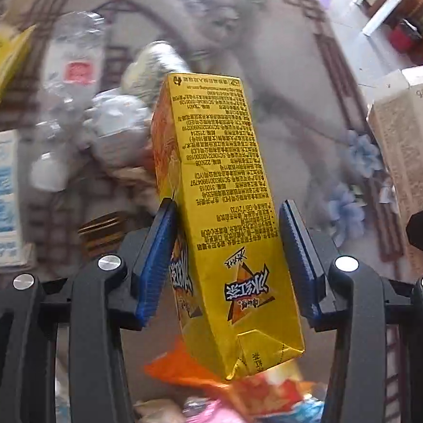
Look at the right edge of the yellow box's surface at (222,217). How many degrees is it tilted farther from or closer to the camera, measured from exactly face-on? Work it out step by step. Normal (right, down, forward): (0.27, -0.21, -0.94)
Result: 18° farther.
